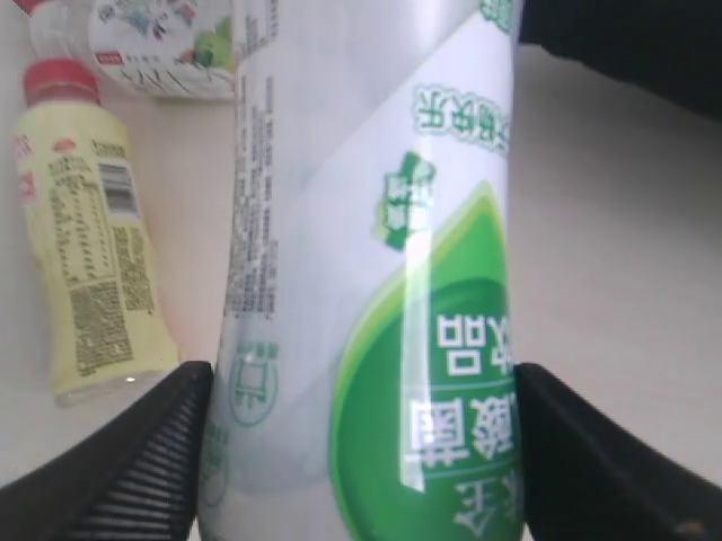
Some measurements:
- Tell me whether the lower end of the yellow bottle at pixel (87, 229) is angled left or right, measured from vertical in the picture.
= Right.
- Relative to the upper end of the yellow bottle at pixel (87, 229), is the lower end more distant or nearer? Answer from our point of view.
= Nearer.
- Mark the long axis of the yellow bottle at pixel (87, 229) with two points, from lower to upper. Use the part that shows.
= (121, 389) and (50, 59)
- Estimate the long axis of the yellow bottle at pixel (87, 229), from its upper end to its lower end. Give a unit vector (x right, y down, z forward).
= [0.31, 0.93, -0.21]
